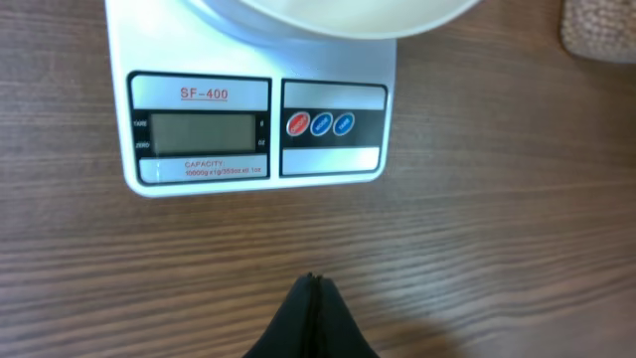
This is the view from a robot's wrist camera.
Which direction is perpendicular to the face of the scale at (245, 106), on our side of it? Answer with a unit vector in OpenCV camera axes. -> (0.38, 0.27, -0.89)
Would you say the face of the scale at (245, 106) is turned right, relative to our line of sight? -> yes
